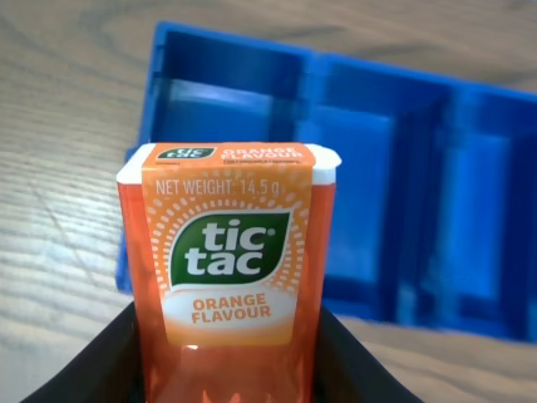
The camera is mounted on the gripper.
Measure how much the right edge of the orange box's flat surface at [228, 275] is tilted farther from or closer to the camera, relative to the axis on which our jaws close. 3 degrees farther
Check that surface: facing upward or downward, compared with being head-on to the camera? down
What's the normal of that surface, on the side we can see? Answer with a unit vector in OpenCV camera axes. (0.09, 0.32, -0.94)
